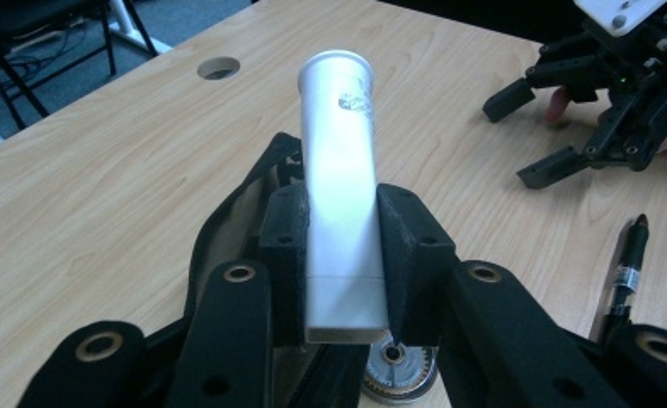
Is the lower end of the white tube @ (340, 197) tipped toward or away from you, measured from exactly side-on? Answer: toward
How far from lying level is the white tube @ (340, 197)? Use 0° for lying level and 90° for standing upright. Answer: 11 deg
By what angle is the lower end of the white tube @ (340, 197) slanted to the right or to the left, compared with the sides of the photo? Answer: 4 deg right
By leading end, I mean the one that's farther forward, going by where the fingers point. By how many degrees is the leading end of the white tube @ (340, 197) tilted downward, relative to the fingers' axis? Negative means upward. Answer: -44
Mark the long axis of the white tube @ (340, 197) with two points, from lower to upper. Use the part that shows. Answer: (350, 344) and (330, 50)
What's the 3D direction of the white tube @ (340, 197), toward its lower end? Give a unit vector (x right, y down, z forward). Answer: (0.05, 0.88, -0.47)
